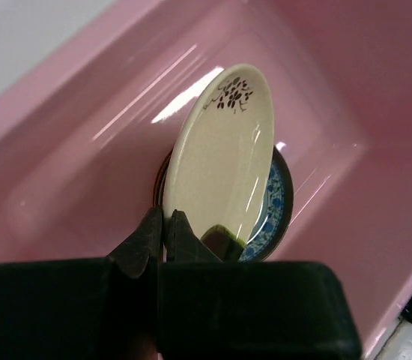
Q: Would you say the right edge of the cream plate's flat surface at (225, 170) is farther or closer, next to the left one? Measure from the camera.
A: Farther.
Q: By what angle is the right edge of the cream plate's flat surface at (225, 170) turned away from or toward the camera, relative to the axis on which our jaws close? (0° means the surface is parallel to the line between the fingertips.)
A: 37 deg away from the camera.
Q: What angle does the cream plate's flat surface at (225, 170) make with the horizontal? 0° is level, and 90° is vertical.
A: 22 deg.
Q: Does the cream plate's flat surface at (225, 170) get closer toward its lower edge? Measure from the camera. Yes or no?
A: No.
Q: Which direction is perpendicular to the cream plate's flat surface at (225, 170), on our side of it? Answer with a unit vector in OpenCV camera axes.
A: [0.65, 0.23, -0.72]
